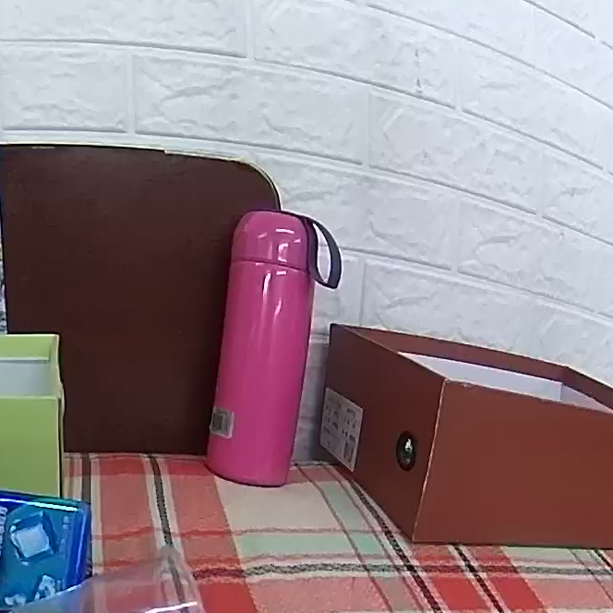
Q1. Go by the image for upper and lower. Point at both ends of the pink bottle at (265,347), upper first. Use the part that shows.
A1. (278,210) and (245,484)

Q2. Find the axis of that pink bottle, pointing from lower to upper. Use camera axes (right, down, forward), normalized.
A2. x=0.14, y=-0.99, z=0.09

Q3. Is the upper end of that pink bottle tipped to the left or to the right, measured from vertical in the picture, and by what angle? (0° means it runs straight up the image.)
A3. 7 degrees to the right.

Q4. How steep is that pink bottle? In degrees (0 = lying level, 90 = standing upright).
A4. 76 degrees.

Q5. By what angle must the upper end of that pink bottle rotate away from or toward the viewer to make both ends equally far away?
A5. Turn it 1 degree toward the viewer.

